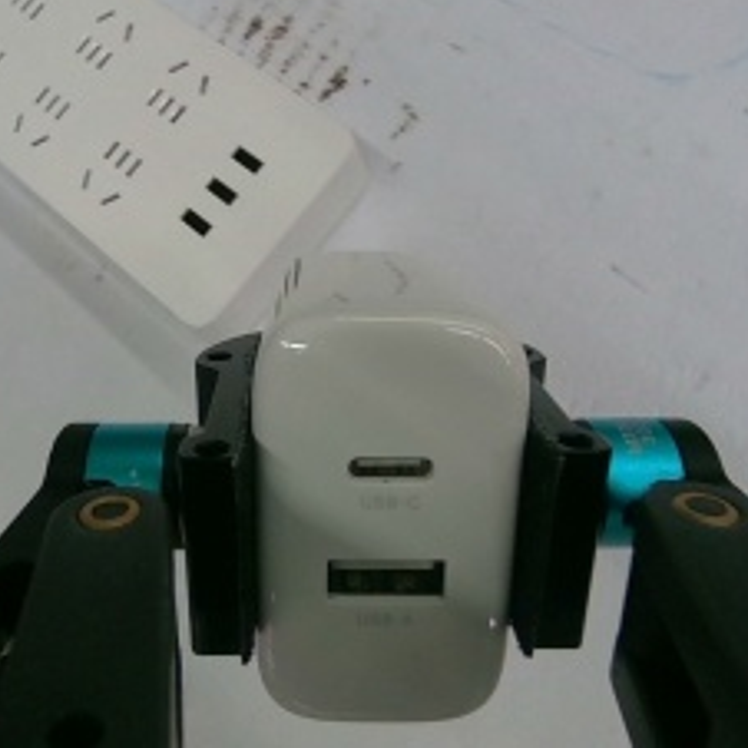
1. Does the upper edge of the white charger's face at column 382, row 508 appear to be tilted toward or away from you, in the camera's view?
toward me
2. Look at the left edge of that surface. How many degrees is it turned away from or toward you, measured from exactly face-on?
5° toward me
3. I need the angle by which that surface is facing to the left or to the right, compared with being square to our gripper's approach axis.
2° to the left
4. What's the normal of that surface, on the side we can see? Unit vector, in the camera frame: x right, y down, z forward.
[0.08, 0.30, -0.95]
